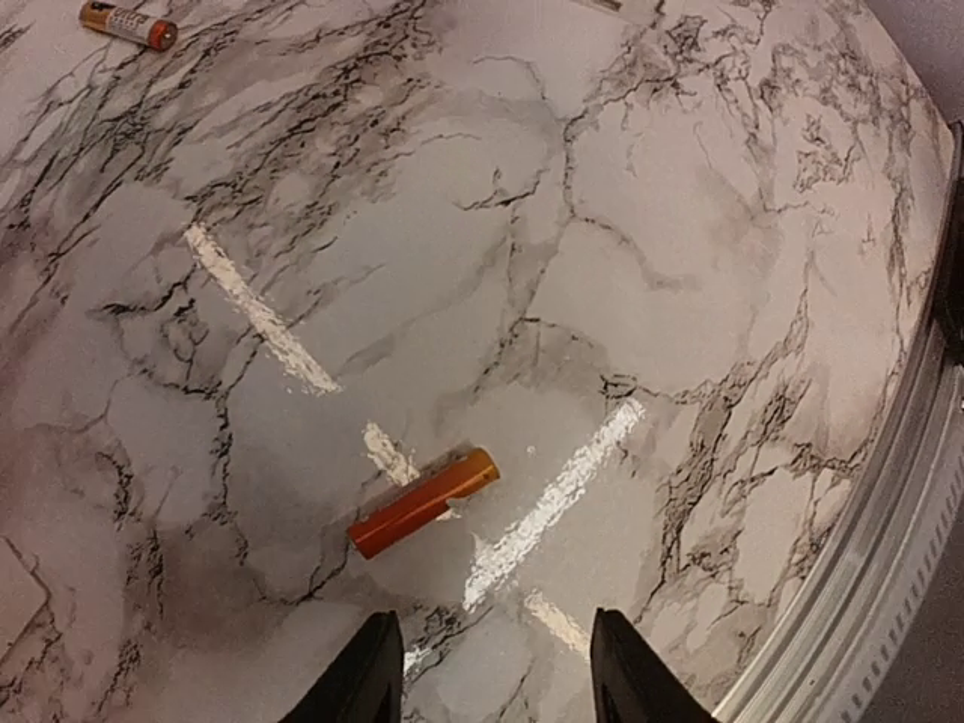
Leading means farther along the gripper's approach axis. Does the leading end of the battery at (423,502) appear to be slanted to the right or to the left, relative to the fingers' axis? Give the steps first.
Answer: Ends: right (490,456); left (356,548)
Axis, left to right (right, down, forward): x=0.80, y=-0.51, z=0.31
Fingers: x=0.02, y=-0.39, z=0.92
Result: right
